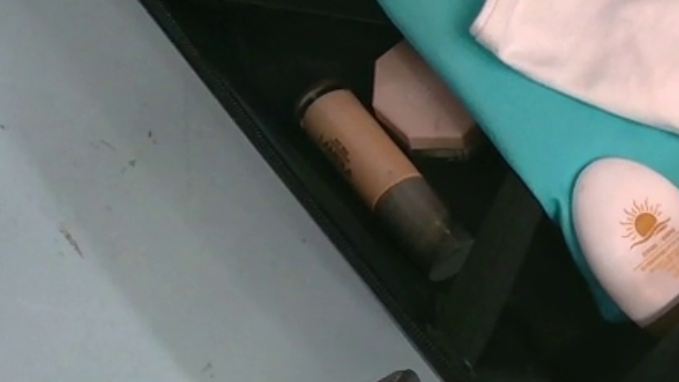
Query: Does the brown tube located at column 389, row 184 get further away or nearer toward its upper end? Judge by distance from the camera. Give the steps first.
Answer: Ends: upper column 310, row 89; lower column 460, row 269
Axis, lower to upper (right, down, forward): [-0.53, -0.70, 0.47]
Result: further away
